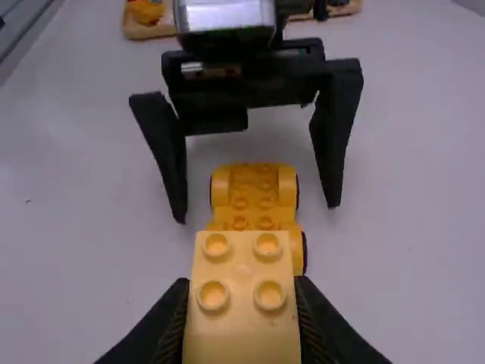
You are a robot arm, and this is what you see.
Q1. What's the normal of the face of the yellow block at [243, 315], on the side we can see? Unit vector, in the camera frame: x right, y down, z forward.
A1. [-0.03, -0.63, -0.78]

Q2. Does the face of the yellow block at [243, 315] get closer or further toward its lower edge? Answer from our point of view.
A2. Closer

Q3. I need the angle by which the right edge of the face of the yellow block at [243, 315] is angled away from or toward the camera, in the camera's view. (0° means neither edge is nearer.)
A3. 2 degrees toward the camera

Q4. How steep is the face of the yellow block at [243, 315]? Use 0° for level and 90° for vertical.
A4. 3 degrees

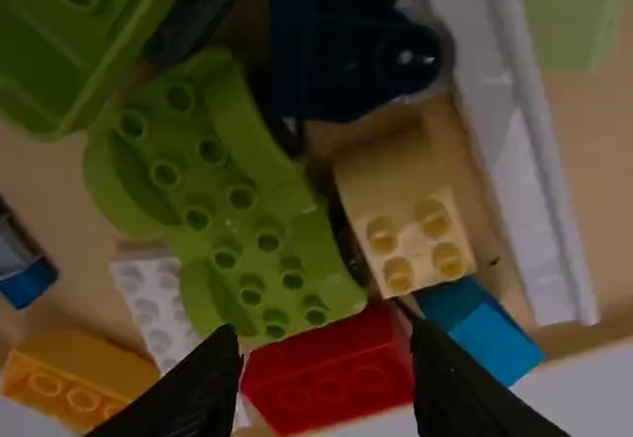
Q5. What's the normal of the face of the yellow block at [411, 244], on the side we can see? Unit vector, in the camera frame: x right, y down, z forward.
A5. [-0.10, 0.35, -0.93]

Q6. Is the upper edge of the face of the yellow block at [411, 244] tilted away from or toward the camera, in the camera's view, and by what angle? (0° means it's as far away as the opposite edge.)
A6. 25 degrees toward the camera

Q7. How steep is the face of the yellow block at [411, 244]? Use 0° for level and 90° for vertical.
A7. 8 degrees

